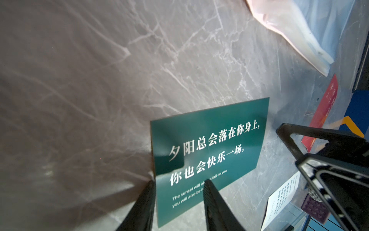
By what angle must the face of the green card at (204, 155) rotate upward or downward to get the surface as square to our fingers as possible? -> turn it down by 9°
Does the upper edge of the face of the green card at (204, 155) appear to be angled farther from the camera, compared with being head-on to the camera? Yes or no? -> no
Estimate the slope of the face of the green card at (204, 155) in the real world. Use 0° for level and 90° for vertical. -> 0°
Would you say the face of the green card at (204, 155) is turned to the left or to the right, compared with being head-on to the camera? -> right
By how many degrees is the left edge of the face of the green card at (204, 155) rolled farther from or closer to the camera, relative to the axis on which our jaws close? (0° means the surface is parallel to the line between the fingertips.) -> closer by 30°
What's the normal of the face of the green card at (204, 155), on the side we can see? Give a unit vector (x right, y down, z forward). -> [0.53, 0.27, -0.81]
